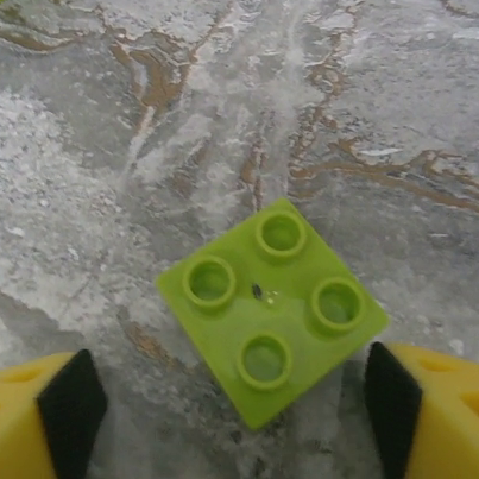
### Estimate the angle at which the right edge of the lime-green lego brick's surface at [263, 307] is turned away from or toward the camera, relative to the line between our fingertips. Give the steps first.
Normal (right, down, forward): [-0.01, -0.36, -0.93]
Line between the fingertips: [1.00, -0.02, 0.03]
Result: toward by 2 degrees

